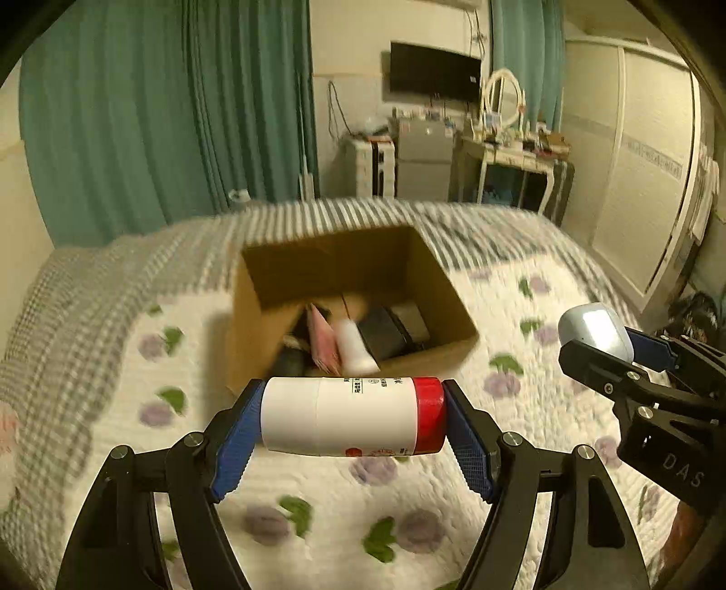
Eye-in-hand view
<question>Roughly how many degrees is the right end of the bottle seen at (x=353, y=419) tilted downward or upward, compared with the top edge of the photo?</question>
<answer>Down by 1°.</answer>
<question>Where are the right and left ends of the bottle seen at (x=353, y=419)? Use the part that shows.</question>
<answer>(x=446, y=417) and (x=260, y=413)</answer>
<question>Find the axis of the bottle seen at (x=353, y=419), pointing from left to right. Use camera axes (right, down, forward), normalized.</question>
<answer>x=1.00, y=0.02, z=0.01</answer>
